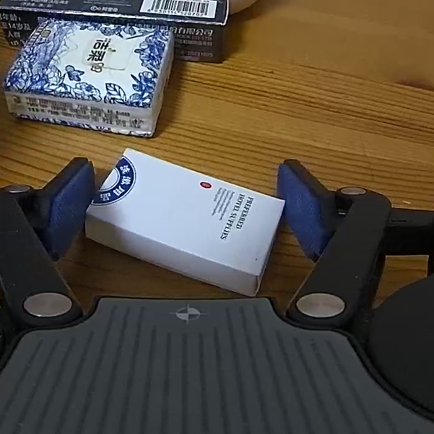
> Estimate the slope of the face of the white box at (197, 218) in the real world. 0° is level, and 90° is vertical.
3°
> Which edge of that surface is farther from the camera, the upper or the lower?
the upper edge
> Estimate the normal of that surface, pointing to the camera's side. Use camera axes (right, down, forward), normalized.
(0.03, -0.47, -0.88)
